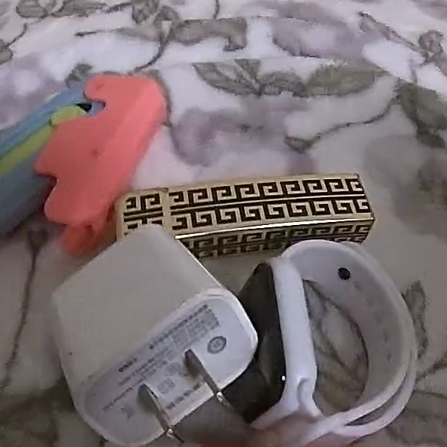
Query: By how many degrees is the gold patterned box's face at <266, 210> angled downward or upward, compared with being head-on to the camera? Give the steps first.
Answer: Normal (right, down, forward): (0.04, -0.58, -0.82)
Result: Up by 37°.
